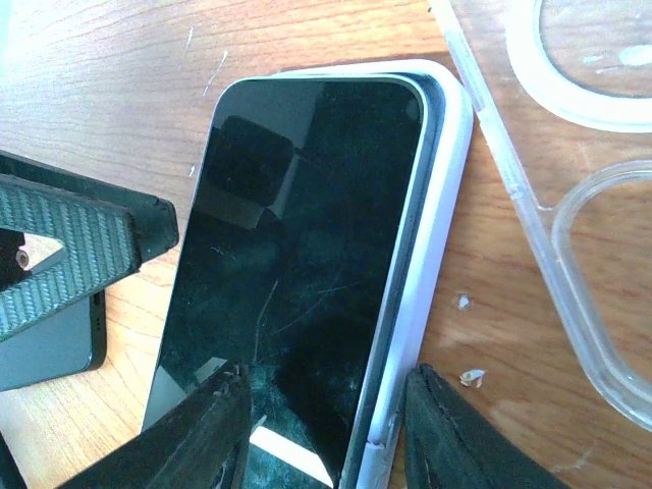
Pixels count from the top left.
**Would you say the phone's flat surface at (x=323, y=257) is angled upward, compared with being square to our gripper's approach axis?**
yep

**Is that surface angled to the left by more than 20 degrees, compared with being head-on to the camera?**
yep

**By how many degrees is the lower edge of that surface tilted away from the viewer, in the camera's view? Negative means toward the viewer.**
-3

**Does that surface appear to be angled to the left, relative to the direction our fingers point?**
yep

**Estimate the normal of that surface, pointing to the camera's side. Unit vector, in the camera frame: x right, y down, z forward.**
x=-0.54, y=-0.07, z=-0.84

